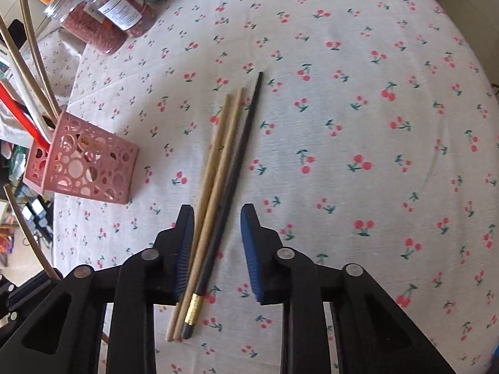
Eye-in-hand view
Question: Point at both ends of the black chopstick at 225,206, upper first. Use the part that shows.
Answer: 262,71 and 183,338

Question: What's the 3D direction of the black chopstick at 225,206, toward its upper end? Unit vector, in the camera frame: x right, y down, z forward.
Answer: (0.26, -0.96, 0.06)

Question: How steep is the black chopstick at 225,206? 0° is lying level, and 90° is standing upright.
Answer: 1°

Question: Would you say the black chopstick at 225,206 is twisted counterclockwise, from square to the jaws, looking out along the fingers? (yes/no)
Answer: no

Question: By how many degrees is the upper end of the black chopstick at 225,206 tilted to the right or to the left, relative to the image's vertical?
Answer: right by 16°

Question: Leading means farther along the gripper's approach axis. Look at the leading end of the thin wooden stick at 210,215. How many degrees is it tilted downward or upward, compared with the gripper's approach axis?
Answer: up by 64°

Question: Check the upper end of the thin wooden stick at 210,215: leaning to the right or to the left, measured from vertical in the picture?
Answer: right

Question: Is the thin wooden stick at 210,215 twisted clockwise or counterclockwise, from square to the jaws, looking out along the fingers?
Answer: CW

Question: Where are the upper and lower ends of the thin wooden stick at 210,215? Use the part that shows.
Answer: 242,88 and 176,339

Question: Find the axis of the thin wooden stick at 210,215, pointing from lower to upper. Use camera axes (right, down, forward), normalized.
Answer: (0.23, -0.97, 0.07)

